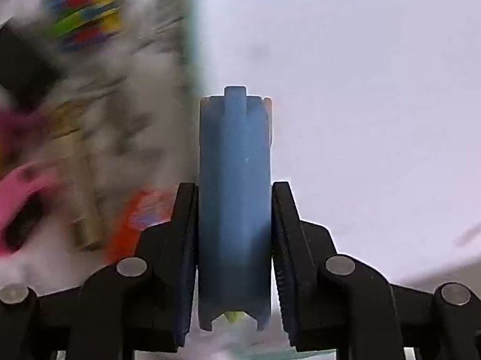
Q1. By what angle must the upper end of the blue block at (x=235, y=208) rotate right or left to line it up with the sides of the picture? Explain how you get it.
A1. Ends: upper (x=238, y=86); lower (x=231, y=329)
Result: Turn it 2° left.

